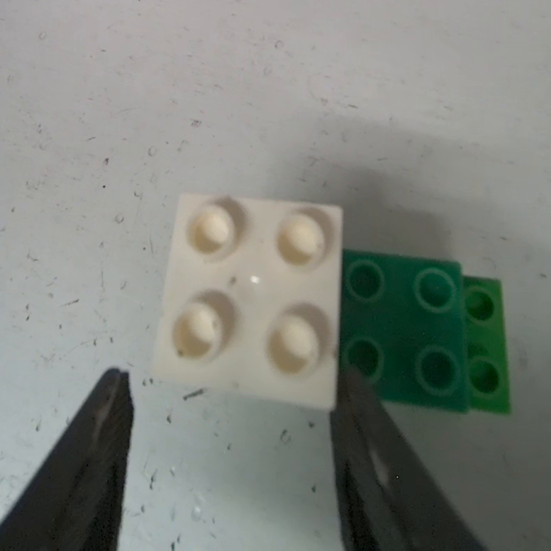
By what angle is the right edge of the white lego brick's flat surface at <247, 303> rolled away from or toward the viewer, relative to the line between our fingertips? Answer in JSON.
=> {"direction": "toward", "degrees": 7}
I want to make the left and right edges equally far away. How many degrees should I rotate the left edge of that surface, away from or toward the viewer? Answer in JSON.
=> {"turn": "toward", "degrees": 5}
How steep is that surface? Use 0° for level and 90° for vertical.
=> 2 degrees.
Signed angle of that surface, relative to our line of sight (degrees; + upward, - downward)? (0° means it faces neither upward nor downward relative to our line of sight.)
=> 3
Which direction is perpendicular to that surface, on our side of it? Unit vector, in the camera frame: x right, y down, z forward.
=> (-0.04, -0.10, -0.99)
